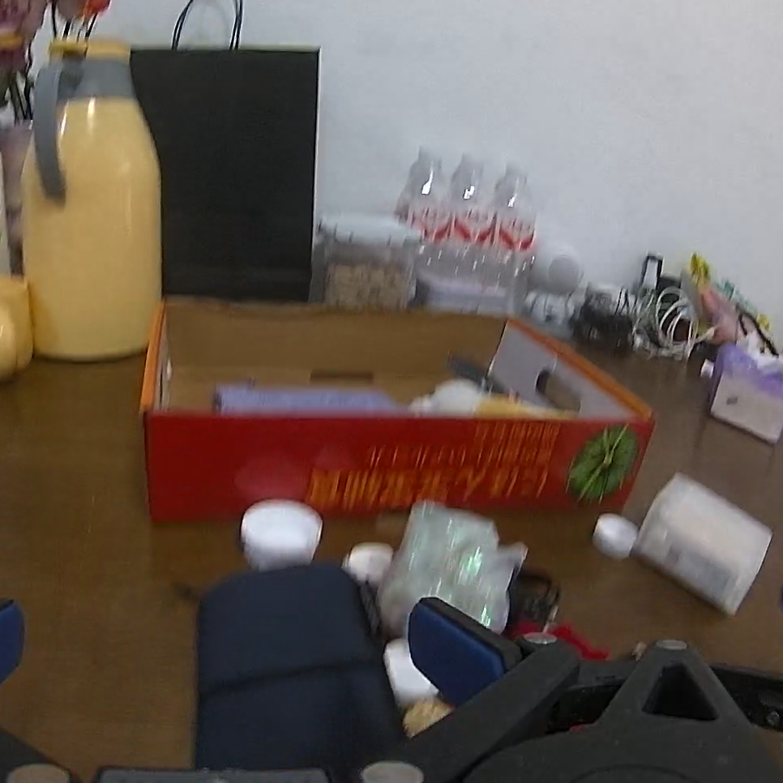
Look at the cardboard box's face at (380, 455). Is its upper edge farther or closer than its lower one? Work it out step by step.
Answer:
Normal (right, down, forward): (0.30, 0.43, -0.85)
Result: closer
